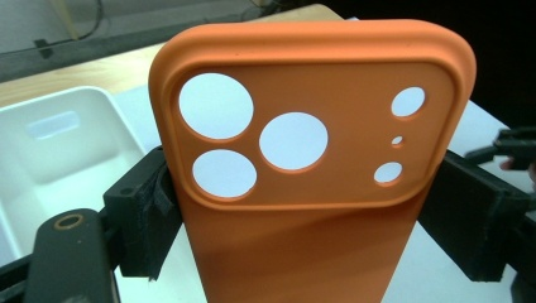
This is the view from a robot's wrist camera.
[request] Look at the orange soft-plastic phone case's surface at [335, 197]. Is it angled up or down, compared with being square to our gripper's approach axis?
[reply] down
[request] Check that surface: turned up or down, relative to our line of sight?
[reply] down
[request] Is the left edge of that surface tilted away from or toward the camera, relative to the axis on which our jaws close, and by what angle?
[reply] 0°
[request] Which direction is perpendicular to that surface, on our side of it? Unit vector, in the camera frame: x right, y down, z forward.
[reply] [0.00, 0.52, -0.86]
